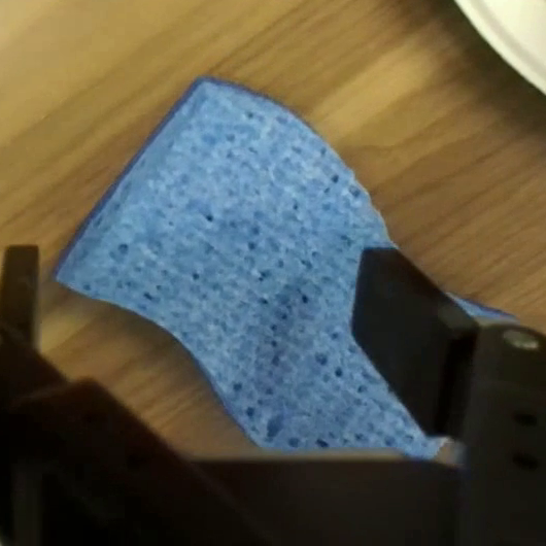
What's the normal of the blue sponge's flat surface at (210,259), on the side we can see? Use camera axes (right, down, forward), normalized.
[0.30, 0.30, -0.90]
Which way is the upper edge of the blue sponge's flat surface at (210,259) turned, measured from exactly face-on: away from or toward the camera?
Toward the camera.
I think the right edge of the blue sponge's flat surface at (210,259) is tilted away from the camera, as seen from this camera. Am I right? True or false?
True.
